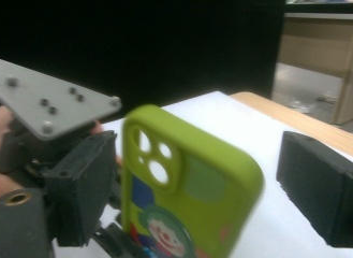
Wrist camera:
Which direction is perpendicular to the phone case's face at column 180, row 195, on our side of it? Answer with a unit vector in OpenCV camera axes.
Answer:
(-0.56, 0.40, -0.72)
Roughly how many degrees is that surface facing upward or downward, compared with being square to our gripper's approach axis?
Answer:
Downward by 12°
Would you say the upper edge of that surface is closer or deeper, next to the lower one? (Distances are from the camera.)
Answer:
Closer
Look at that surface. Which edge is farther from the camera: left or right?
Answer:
The left edge
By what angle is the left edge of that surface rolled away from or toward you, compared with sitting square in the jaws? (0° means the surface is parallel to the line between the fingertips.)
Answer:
Away from me by 34°
